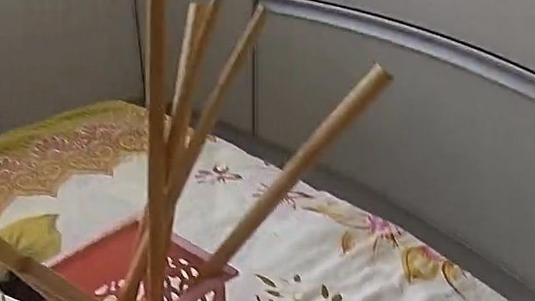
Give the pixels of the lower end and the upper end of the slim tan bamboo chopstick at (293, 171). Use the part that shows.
(204, 278) and (385, 69)

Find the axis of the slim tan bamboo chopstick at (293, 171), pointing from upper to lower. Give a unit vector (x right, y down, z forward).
[-0.59, 0.76, 0.27]

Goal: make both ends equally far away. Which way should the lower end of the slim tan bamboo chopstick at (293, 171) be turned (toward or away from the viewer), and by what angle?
Turn it toward the viewer by 17 deg

